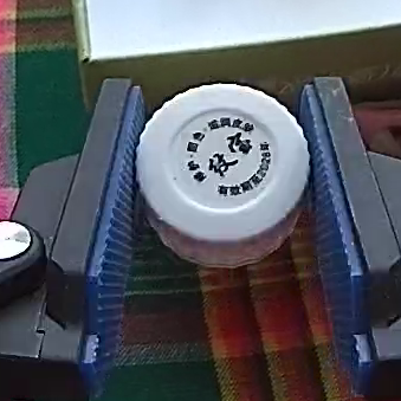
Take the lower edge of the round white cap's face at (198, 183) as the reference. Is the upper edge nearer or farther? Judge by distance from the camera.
farther
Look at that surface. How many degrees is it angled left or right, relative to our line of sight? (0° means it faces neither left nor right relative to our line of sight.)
7 degrees left
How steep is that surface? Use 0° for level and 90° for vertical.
10 degrees
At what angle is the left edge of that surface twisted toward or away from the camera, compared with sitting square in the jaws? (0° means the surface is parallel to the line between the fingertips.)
6 degrees away
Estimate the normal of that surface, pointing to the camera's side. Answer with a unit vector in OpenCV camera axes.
(-0.11, -0.26, -0.96)
